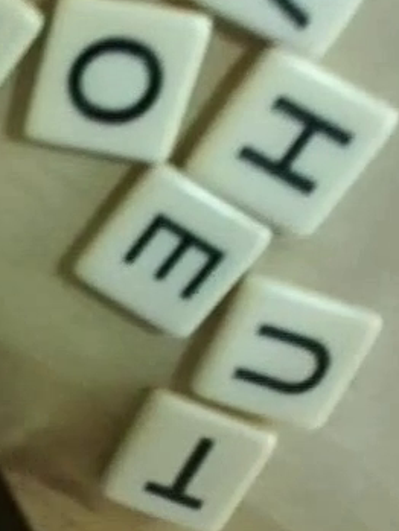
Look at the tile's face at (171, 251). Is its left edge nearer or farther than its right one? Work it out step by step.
Normal (right, down, forward): x=0.20, y=0.31, z=-0.93
Result: Nearer
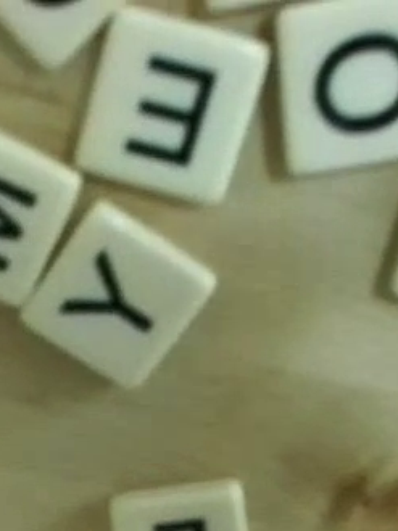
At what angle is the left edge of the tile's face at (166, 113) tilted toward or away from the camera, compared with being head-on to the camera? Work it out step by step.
Normal (right, down, forward): x=0.04, y=0.32, z=-0.95
Result: 1° toward the camera
